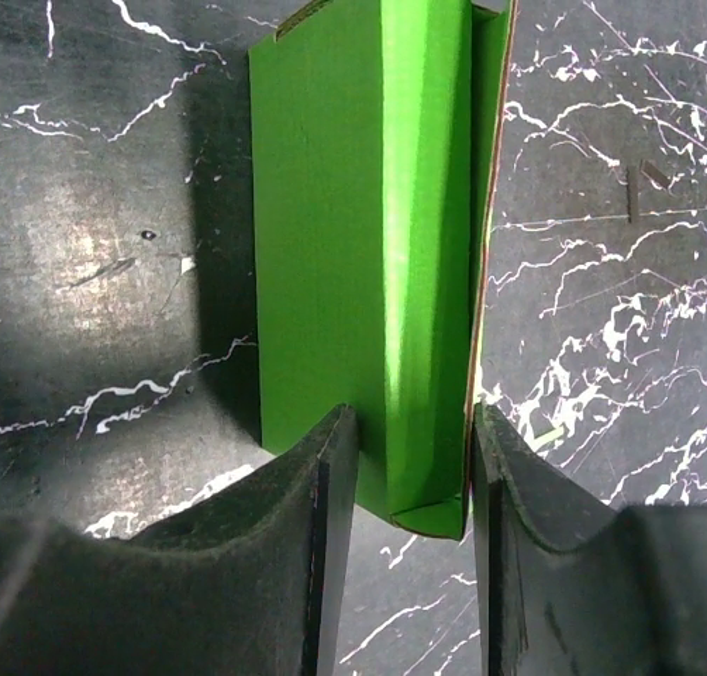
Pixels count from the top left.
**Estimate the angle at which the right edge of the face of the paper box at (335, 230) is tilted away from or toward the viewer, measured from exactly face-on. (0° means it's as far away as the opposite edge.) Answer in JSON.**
{"direction": "toward", "degrees": 61}

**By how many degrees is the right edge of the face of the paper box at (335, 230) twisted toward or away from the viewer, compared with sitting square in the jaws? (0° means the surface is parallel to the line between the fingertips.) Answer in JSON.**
{"direction": "toward", "degrees": 52}

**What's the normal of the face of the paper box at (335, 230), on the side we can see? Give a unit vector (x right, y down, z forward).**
x=-0.86, y=0.08, z=-0.50

